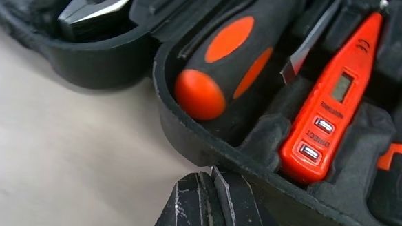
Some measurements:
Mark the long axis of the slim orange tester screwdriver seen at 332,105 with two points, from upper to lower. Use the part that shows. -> 380,12 and 293,179
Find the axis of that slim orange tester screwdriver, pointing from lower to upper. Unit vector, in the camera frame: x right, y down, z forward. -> x=0.52, y=-0.69, z=0.50
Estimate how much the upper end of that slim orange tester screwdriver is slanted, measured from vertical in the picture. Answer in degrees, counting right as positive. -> 28
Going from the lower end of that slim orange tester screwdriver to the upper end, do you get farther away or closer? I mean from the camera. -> Farther away.
